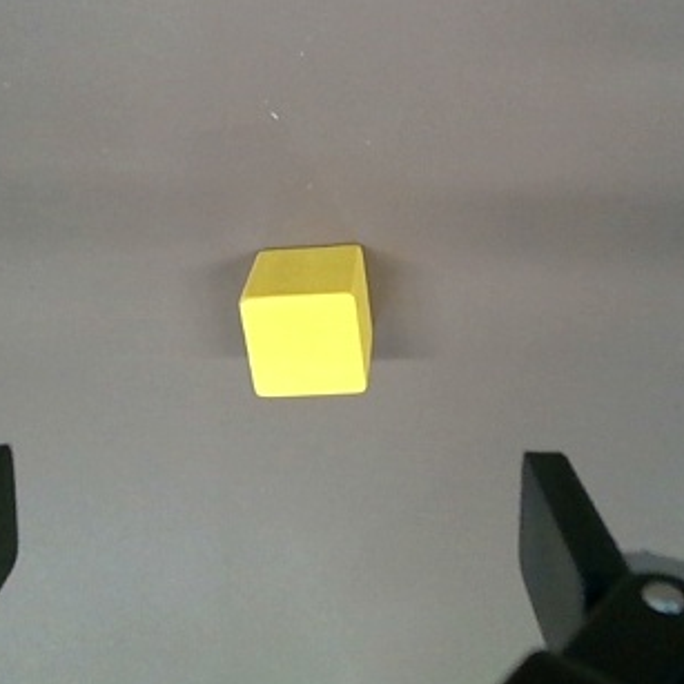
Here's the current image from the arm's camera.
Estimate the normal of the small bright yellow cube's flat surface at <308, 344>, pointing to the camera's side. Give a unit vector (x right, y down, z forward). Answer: (-0.08, 0.54, -0.84)
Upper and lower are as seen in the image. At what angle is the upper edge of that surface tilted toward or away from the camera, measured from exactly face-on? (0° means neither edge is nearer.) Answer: toward by 33 degrees
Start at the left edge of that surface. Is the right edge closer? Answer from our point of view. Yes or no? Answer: yes
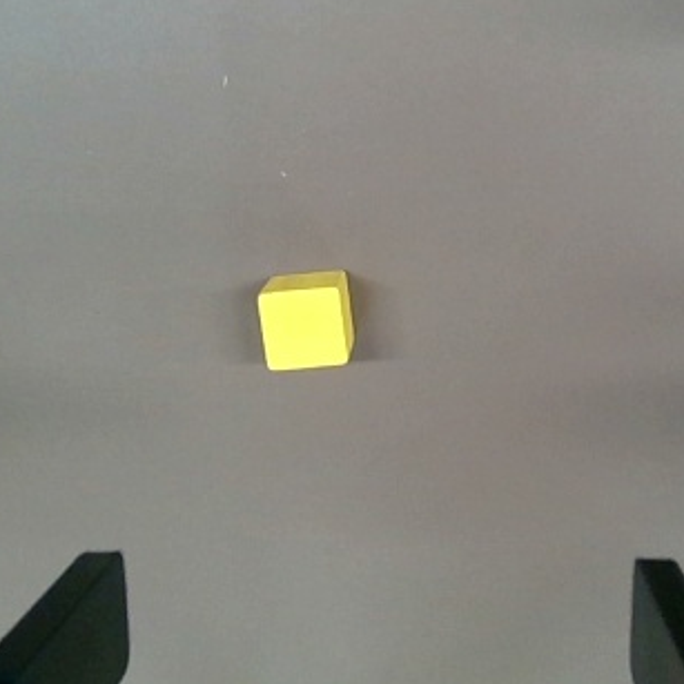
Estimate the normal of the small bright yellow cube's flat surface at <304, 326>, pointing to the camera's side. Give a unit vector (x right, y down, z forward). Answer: (-0.10, 0.31, -0.94)
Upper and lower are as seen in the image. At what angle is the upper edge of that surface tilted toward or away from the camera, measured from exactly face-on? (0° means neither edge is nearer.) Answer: toward by 17 degrees
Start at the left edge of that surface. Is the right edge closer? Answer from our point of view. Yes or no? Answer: yes
